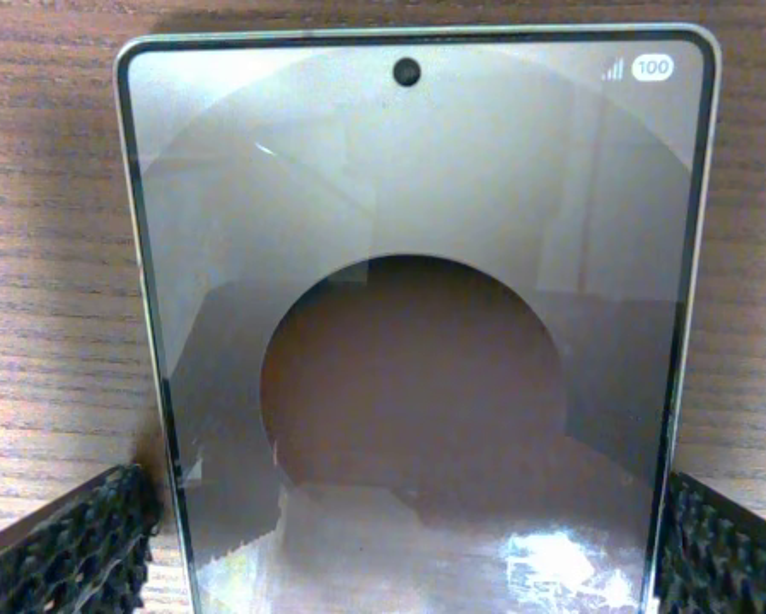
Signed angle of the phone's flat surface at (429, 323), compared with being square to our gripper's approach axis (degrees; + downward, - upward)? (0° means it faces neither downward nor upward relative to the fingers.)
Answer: -9
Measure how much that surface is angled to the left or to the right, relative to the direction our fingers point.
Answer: left by 1°
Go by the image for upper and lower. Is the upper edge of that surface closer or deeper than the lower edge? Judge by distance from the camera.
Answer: closer
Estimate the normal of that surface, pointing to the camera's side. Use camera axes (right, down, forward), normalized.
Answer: (-0.08, 0.29, -0.95)
